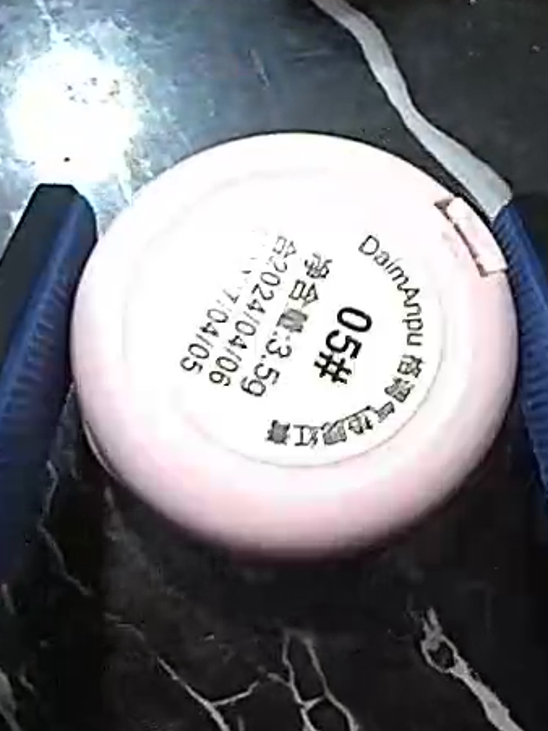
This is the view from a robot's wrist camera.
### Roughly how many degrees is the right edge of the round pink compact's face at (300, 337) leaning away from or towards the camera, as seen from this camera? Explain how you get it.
Normal (right, down, forward): [0.00, -0.22, -0.98]
Result: away by 1°

